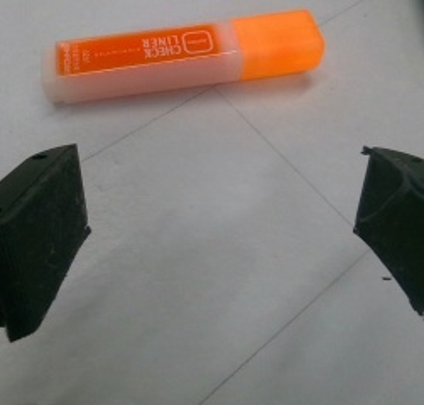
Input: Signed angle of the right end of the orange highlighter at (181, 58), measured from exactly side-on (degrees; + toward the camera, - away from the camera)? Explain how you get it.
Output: Ends: right (323, 39); left (41, 78)
Axis, left to right (right, down, forward): [0.98, -0.17, 0.13]
Result: -7
